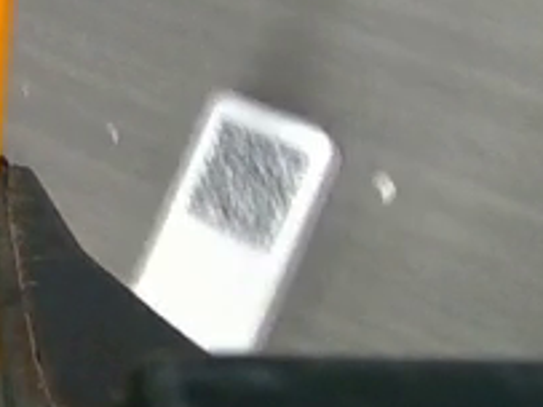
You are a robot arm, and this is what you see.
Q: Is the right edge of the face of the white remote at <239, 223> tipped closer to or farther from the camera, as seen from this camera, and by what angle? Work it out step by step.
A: Normal (right, down, forward): [-0.19, -0.05, -0.98]
Result: Closer by 13 degrees.
